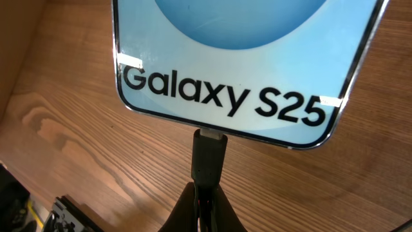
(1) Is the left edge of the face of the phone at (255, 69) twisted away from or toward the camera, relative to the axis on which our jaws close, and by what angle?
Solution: Away by 15°.
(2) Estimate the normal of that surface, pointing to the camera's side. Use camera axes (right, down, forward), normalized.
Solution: [-0.26, 0.29, -0.92]
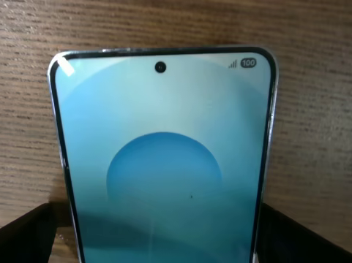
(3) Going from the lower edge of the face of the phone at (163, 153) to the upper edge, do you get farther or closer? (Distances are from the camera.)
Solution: Closer.
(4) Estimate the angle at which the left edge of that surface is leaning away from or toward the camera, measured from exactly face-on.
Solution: Toward by 2°.
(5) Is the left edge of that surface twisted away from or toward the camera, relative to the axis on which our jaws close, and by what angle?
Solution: 0°.
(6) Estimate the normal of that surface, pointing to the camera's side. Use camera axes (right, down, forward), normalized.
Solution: [0.08, 0.29, -0.95]
